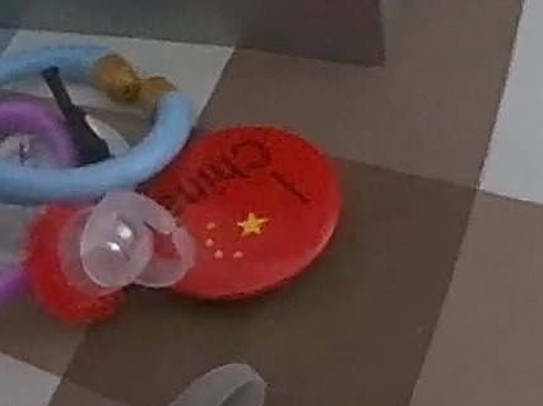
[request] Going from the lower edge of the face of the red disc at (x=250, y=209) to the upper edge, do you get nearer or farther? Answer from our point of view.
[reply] farther
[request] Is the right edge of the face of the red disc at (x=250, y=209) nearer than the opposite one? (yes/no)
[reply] yes
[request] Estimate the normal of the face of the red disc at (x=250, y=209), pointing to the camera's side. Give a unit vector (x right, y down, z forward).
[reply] x=-0.14, y=-0.61, z=-0.78
